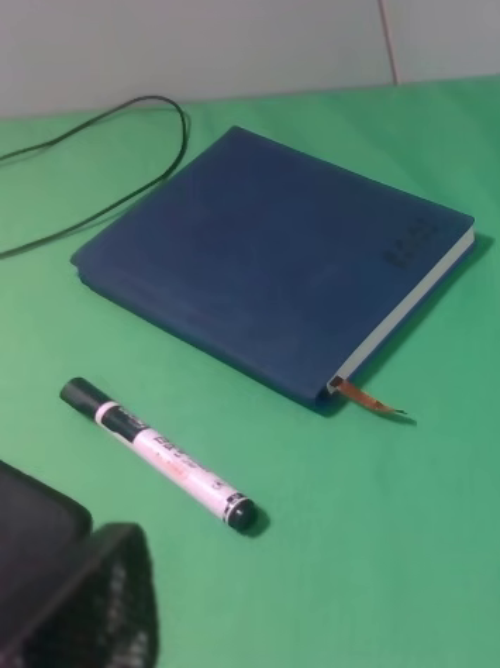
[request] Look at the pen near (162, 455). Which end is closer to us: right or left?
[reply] the right end
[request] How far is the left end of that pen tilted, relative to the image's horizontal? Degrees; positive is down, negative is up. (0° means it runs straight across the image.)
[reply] -37
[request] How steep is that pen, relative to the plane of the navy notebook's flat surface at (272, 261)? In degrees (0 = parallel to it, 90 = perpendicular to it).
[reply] 0°
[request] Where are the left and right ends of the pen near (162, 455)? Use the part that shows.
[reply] (67, 383) and (253, 523)
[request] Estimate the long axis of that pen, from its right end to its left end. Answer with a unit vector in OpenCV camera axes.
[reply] (-0.64, -0.40, 0.65)
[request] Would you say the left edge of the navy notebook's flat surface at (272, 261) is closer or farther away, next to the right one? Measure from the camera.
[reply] farther away
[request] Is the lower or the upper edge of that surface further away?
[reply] the upper edge
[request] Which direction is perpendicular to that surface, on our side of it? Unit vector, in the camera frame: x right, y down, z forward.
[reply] (-0.29, -0.66, -0.70)
